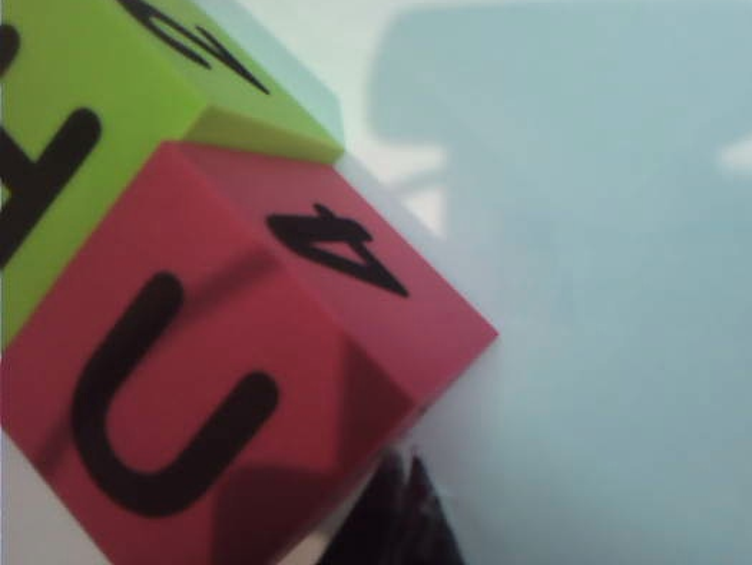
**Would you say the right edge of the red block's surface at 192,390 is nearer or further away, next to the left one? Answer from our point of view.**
nearer

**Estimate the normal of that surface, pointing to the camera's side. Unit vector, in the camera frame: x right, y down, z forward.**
x=-0.33, y=0.05, z=-0.94

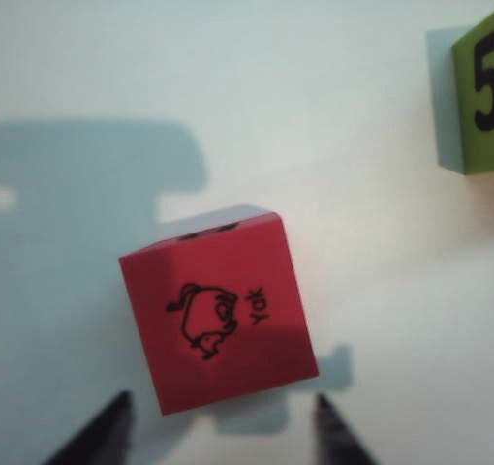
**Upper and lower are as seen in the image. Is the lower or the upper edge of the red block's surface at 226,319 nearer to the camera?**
the upper edge

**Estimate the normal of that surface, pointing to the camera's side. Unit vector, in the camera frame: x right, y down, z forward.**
x=-0.03, y=0.08, z=-1.00

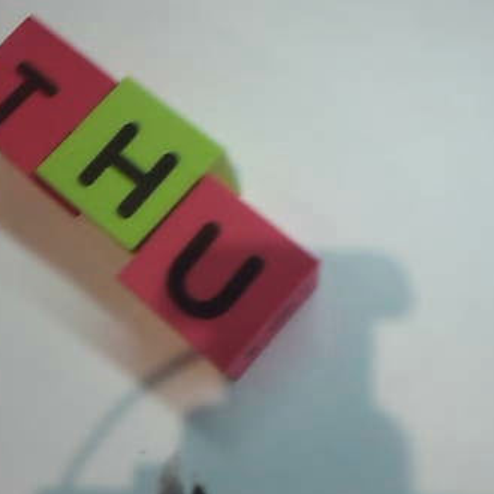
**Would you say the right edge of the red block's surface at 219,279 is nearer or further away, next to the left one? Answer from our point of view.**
nearer

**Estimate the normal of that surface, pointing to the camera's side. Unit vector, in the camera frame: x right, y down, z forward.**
x=-0.11, y=-0.27, z=-0.96

